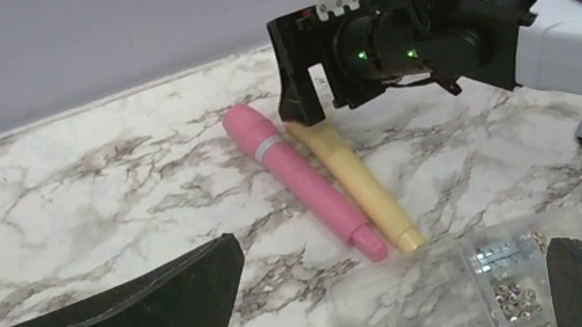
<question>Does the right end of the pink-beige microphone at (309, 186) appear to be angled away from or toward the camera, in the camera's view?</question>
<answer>Toward</answer>
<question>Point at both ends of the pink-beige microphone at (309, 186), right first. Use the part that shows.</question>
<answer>(384, 258) and (229, 110)</answer>
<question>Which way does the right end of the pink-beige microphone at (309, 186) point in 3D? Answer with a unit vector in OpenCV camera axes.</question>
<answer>(0.65, 0.63, -0.42)</answer>
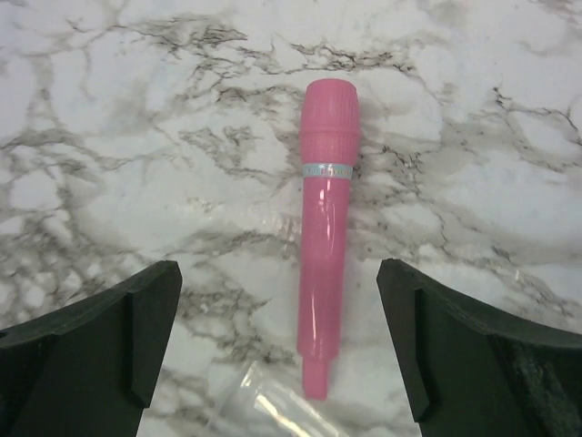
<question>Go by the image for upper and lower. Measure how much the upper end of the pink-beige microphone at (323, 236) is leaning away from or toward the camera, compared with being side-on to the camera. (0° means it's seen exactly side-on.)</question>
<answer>6° toward</answer>
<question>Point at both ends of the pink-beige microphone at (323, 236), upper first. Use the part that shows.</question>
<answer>(331, 79) and (316, 398)</answer>
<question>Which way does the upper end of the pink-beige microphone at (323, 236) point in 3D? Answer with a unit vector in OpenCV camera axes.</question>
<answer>(0.04, -1.00, -0.04)</answer>
